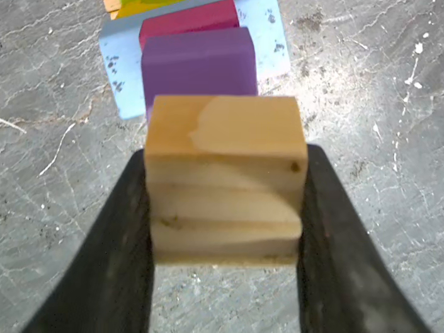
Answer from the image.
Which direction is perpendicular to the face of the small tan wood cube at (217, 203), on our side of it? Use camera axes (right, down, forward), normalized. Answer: [-0.09, 0.62, -0.78]
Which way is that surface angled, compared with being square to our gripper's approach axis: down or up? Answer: Up
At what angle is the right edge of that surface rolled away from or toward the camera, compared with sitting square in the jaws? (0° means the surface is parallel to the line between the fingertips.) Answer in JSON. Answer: {"direction": "toward", "degrees": 5}
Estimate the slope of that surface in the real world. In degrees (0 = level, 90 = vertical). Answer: 10 degrees
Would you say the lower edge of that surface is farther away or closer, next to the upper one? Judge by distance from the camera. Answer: Farther away
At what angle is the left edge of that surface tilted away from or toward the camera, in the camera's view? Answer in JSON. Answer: {"direction": "away", "degrees": 7}
